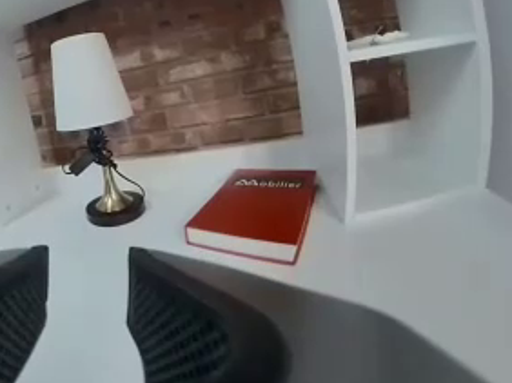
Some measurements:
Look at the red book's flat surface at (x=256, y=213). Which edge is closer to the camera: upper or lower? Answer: Lower
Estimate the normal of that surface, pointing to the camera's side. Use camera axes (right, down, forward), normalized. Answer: [-0.06, -0.89, -0.45]
